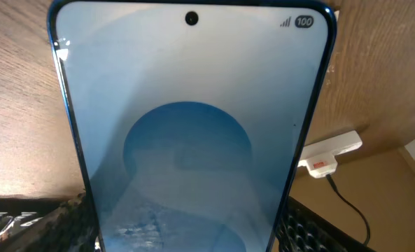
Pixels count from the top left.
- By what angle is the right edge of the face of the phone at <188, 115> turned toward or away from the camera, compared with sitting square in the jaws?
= Toward by 1 degree
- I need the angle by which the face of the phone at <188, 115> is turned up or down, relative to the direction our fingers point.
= 0 degrees
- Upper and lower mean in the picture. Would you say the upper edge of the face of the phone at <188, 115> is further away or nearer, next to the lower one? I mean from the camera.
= Nearer
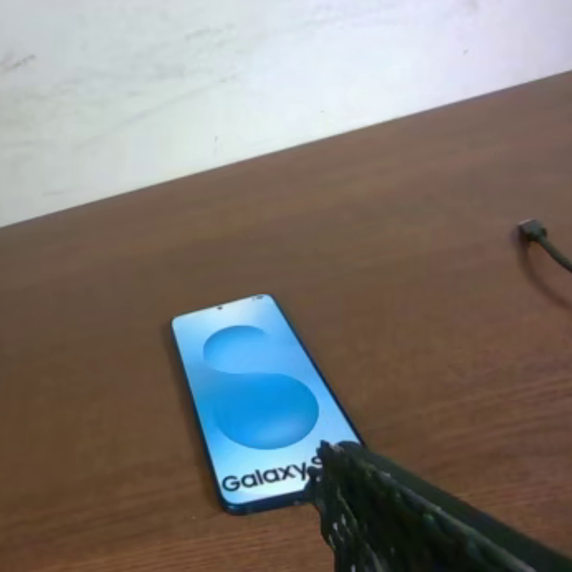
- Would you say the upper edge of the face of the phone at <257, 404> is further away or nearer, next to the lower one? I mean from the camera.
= Further away
